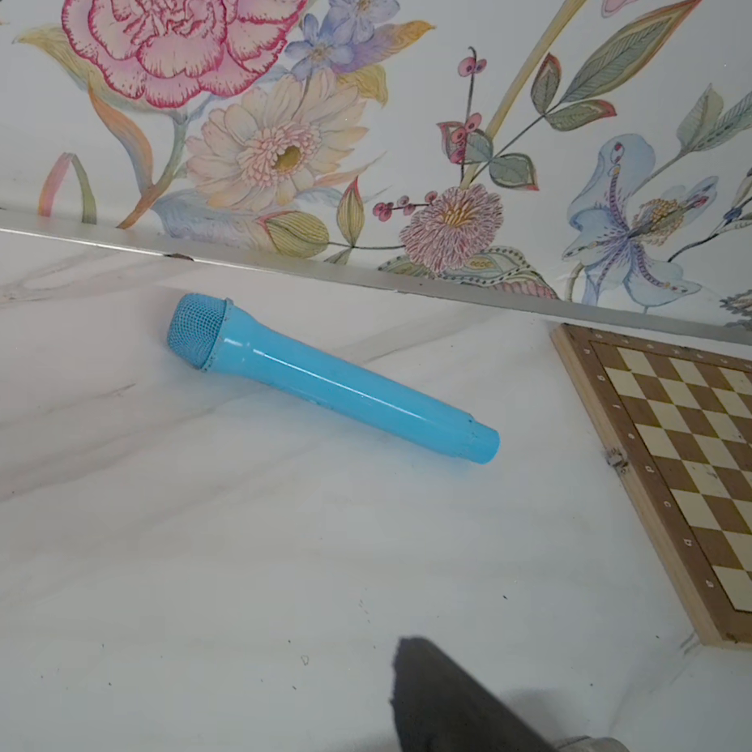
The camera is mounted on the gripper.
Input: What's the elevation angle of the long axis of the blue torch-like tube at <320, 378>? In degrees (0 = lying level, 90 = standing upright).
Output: 5°
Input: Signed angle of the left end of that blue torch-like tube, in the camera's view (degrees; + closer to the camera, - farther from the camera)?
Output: 24
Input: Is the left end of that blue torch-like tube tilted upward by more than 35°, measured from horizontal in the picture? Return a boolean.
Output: false
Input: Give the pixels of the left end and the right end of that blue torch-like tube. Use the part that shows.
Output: <172, 318> and <497, 451>
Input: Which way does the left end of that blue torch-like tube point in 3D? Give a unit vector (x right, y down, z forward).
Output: [-0.82, -0.35, -0.45]
